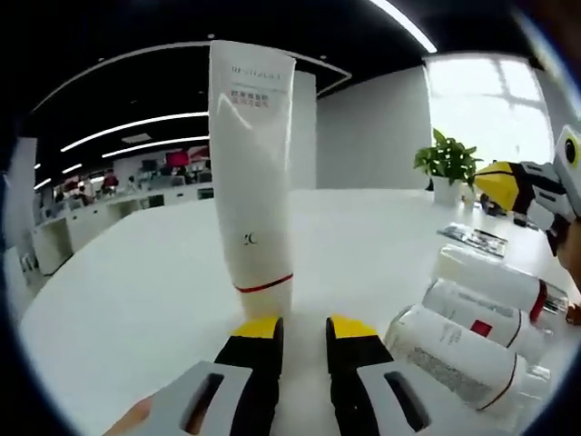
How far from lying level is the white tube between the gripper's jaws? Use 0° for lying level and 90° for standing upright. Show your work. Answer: Ends: upper (258, 37); lower (264, 320)
Axis, lower to upper (right, down, forward): [-0.02, -0.98, -0.20]
Up: [-0.02, -0.97, -0.23]
Result: 88 degrees
